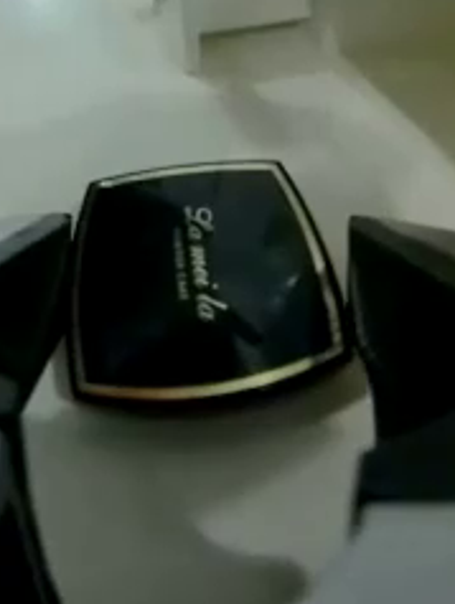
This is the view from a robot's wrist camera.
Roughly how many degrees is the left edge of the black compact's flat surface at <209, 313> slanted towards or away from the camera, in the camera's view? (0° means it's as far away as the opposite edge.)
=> towards the camera by 1°
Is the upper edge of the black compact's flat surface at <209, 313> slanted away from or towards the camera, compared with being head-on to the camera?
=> away from the camera
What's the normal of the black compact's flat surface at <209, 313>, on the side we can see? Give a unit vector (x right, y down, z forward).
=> [0.04, -0.39, -0.92]
